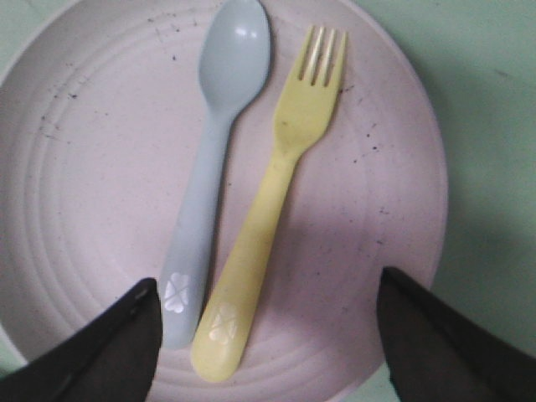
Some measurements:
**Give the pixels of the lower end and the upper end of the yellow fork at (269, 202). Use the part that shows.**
(204, 379) and (333, 29)

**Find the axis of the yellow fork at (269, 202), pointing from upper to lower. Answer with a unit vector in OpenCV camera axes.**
(-0.35, 0.94, -0.06)

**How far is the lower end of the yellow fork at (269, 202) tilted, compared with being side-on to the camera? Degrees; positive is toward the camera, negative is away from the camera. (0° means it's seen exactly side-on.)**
4

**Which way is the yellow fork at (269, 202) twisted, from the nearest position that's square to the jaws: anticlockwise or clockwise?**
Clockwise.

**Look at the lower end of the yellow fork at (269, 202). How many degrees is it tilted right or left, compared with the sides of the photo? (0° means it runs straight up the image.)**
20° left.

